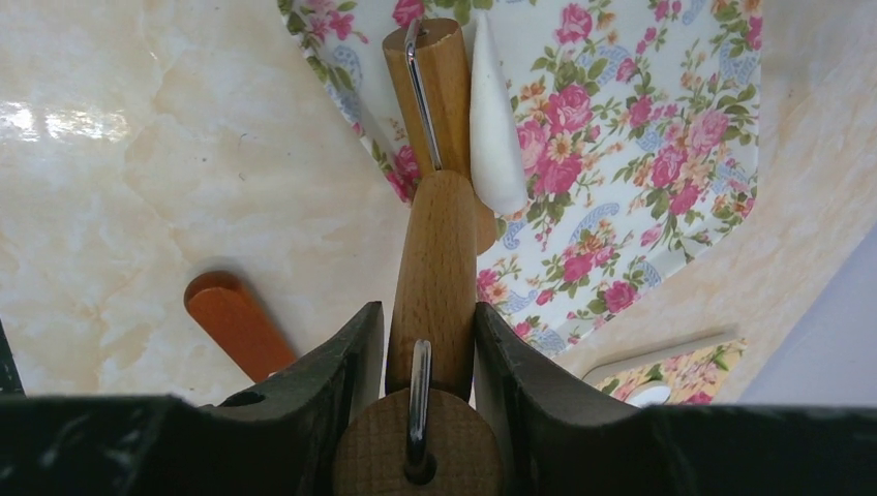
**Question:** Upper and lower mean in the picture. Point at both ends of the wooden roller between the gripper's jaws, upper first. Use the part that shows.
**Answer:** (442, 170) and (435, 399)

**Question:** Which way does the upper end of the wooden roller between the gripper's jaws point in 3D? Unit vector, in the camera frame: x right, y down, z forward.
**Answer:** (0.03, -0.70, 0.72)

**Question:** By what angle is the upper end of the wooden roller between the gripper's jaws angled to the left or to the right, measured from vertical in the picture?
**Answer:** 2° right

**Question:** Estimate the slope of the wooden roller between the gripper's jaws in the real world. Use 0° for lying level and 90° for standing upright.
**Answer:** 64°

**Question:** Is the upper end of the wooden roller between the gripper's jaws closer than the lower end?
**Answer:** No

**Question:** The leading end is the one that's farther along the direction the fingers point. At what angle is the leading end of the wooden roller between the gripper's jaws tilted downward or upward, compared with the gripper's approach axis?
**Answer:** 5° down

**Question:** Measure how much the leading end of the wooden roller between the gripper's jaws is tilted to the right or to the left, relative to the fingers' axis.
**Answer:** 2° right

